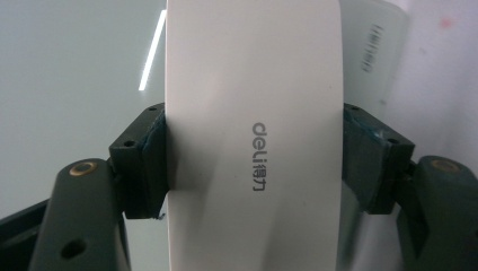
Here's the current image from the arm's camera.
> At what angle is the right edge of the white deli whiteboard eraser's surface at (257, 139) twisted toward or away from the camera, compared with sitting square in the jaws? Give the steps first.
Normal (right, down, forward): [0.03, 0.06, -1.00]
Line between the fingertips: [1.00, 0.00, 0.00]
Result: away by 2 degrees
